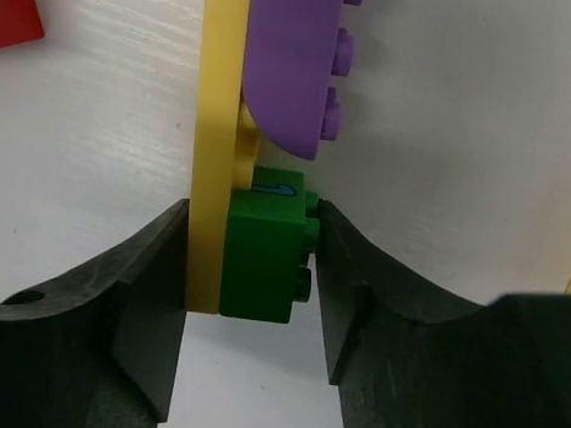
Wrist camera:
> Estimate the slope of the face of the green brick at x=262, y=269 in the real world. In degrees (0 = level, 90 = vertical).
2 deg
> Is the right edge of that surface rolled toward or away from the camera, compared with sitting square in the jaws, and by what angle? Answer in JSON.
{"direction": "toward", "degrees": 2}
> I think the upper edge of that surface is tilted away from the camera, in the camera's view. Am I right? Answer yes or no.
No
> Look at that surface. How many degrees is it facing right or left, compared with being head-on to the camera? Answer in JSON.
{"direction": "left", "degrees": 4}
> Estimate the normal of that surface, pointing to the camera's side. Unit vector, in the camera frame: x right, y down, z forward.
x=-0.01, y=0.45, z=-0.89
